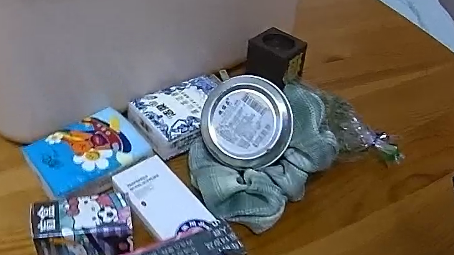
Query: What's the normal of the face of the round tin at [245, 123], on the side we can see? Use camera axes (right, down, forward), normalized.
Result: (-0.14, -0.09, -0.99)
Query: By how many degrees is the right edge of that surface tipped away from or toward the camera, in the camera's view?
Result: Toward by 6 deg.
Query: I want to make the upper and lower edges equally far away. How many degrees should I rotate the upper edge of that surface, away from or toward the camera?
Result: Turn it toward the camera by 6 deg.
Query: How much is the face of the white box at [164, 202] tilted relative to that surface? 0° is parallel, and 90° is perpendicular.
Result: 44 deg.
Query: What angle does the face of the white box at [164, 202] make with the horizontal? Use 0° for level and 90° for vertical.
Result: 3 deg.
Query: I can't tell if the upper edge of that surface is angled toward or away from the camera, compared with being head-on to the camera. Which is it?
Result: Away.
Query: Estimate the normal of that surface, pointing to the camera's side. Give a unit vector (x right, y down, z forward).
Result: (0.10, -0.73, -0.67)
